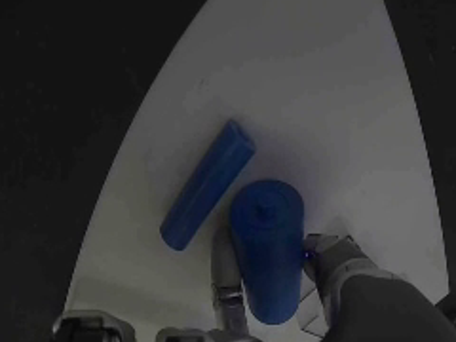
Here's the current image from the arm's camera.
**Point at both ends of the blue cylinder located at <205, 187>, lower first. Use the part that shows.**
<168, 244> and <244, 133>

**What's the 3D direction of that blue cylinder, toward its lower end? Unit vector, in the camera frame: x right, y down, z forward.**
(-0.64, 0.70, 0.31)

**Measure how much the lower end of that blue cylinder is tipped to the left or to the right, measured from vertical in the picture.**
35 degrees left.

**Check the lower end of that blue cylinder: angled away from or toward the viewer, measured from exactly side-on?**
Away.

